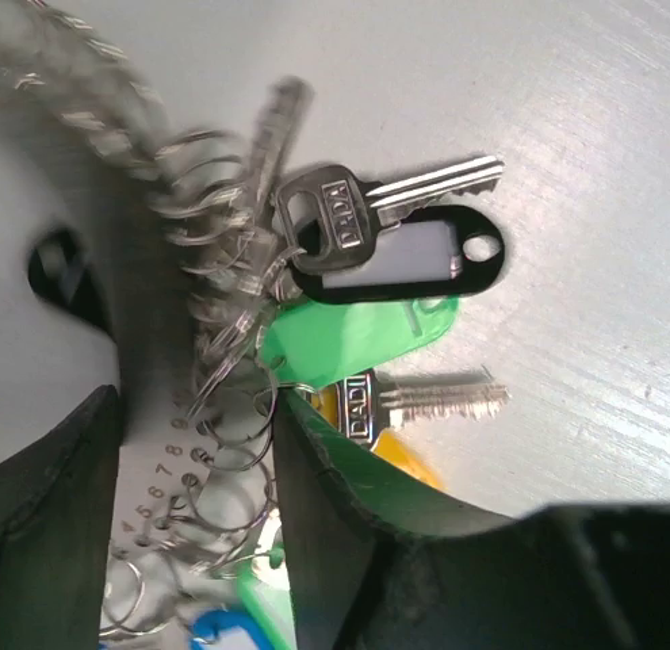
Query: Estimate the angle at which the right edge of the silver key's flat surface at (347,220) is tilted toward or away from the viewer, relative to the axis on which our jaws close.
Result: 1 degree away from the viewer
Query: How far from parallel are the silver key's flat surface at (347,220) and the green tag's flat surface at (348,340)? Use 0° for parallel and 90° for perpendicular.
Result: 17 degrees
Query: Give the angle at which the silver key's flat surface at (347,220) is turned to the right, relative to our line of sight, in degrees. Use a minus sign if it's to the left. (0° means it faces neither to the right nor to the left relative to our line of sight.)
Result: 15
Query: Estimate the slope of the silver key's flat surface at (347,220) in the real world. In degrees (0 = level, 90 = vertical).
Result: 15 degrees
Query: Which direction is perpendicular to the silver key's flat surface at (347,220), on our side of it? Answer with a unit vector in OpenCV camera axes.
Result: x=0.24, y=0.03, z=-0.97
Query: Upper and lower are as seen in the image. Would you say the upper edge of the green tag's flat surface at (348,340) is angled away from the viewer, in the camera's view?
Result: no
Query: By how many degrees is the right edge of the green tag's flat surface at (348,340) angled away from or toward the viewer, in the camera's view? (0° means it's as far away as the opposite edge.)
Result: 18 degrees away from the viewer
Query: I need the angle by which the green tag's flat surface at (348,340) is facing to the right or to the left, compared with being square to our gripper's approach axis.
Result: 4 degrees to the right
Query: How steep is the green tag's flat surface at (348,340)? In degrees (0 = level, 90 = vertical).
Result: 3 degrees
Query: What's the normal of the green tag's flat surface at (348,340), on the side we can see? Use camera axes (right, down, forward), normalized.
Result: x=0.27, y=0.31, z=-0.91
